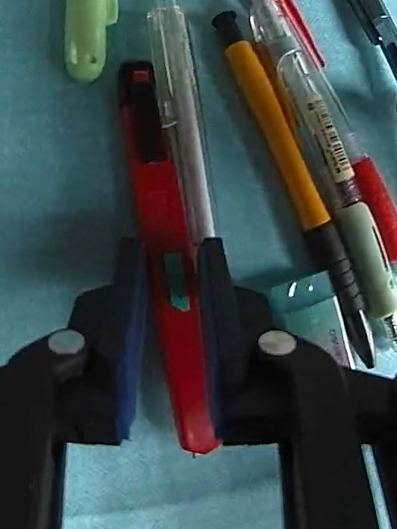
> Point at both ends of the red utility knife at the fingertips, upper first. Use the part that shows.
<134, 61> and <202, 454>
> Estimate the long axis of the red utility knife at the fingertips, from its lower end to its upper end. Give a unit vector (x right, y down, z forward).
x=-0.18, y=-0.98, z=0.09
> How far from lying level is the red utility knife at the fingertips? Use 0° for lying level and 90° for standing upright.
4°.
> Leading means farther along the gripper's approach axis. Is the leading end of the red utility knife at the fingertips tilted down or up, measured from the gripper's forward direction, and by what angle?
Up by 53°.
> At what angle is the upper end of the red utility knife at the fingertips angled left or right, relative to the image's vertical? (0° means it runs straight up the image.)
Left by 10°.
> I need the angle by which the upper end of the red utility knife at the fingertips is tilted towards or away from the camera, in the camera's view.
Away by 8°.
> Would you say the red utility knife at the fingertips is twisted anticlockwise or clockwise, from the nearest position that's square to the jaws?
Anticlockwise.
